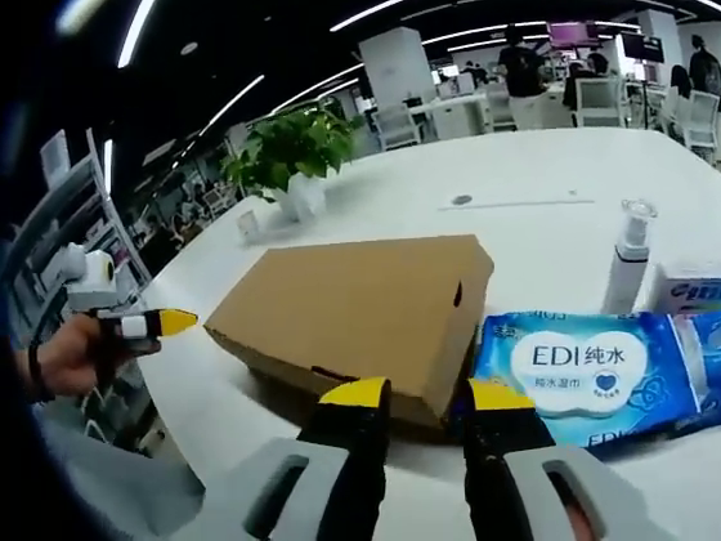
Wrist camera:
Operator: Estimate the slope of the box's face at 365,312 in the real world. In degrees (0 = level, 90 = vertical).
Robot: 3 degrees.
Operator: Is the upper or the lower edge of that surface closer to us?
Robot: Lower.
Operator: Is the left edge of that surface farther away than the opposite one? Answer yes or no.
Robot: Yes.
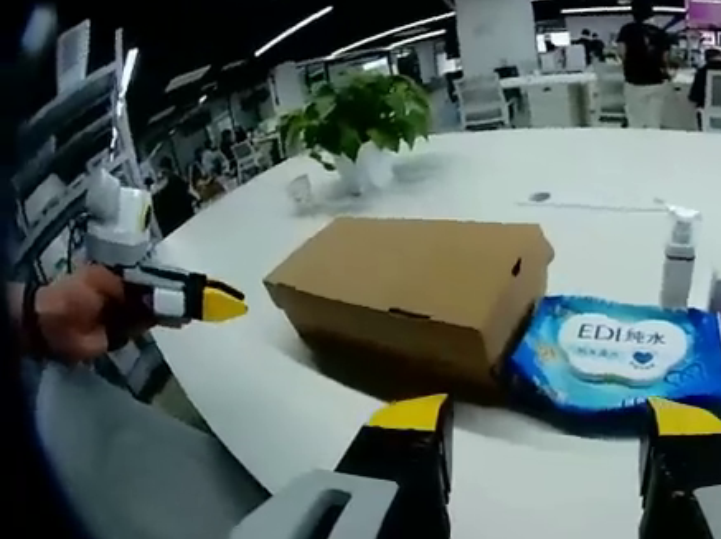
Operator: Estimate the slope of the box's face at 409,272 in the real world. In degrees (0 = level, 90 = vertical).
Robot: 2 degrees.
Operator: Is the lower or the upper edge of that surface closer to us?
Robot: Lower.
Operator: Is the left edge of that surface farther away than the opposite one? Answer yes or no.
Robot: Yes.
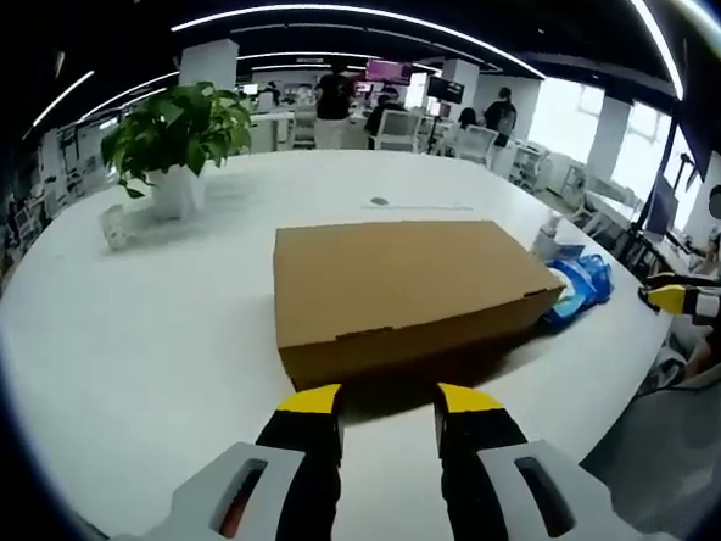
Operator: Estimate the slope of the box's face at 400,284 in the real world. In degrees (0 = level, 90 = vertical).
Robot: 1 degree.
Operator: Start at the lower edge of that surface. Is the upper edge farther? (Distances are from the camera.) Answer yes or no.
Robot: Yes.
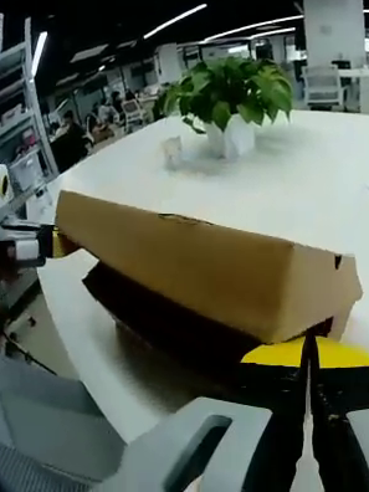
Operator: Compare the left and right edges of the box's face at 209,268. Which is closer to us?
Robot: Right.
